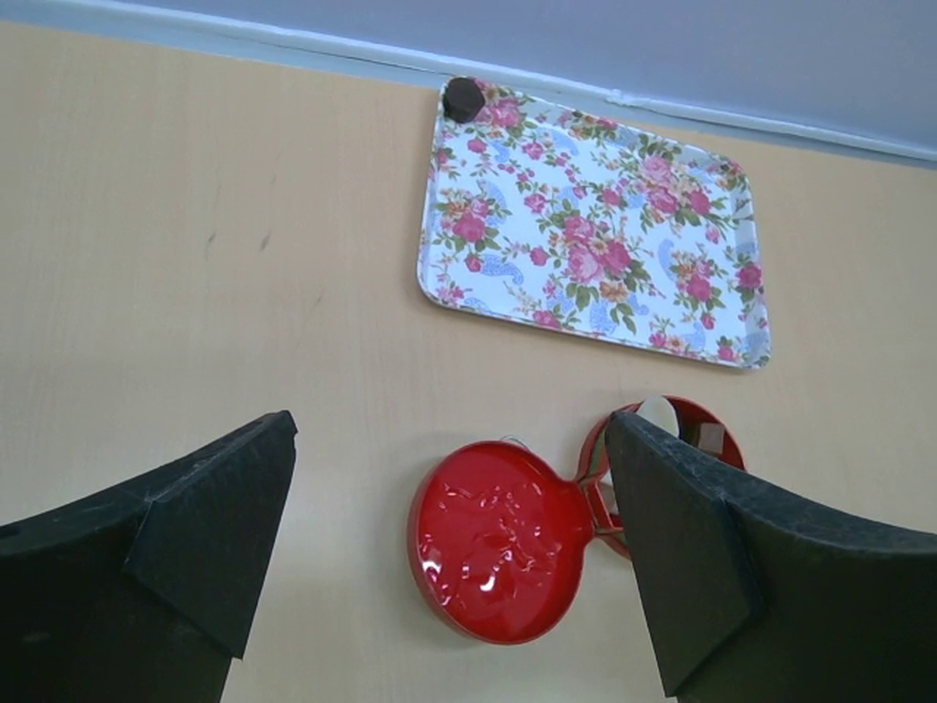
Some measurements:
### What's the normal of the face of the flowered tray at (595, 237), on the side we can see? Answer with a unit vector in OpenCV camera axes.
(0.29, -0.35, -0.89)

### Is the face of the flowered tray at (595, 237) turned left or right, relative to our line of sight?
Right.

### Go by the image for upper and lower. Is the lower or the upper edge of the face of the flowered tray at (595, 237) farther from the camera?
Upper.

